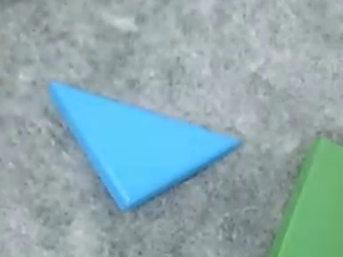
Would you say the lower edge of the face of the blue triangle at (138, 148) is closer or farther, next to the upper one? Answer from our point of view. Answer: closer
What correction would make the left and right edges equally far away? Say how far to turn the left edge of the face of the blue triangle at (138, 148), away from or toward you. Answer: turn it 8° away from me
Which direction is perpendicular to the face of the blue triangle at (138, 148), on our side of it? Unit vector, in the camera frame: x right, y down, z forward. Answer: [0.18, -0.38, -0.91]
